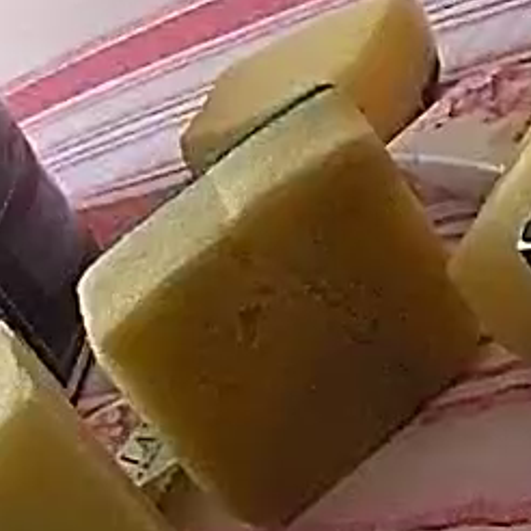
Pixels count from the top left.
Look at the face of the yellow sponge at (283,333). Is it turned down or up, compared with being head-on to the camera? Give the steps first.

Normal (right, down, forward): (0.20, 0.38, -0.91)
Result: down

